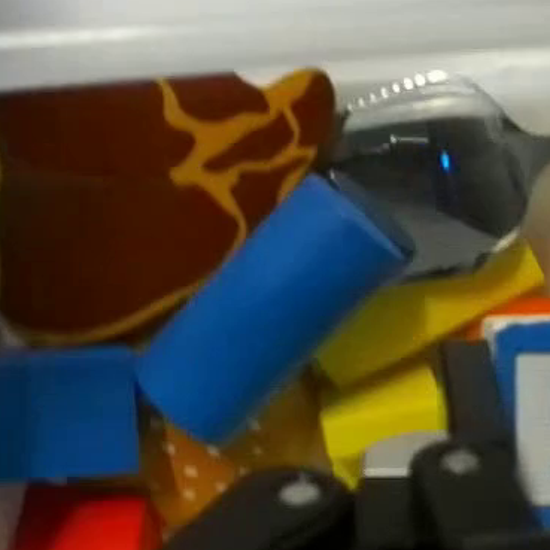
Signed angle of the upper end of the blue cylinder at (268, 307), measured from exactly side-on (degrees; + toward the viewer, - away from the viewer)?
10

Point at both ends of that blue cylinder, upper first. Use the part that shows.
(367, 199) and (167, 418)

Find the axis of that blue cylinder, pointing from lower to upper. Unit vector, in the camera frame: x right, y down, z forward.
x=0.66, y=-0.73, z=-0.14

